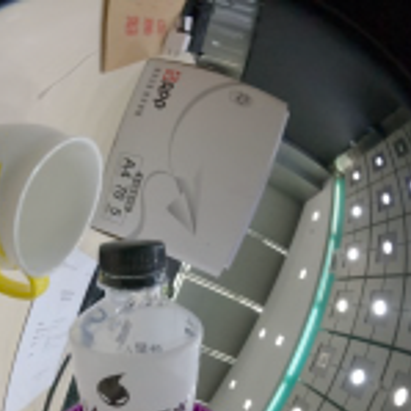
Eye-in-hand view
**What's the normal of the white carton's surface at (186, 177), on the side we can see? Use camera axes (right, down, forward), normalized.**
[-0.04, 0.04, -1.00]

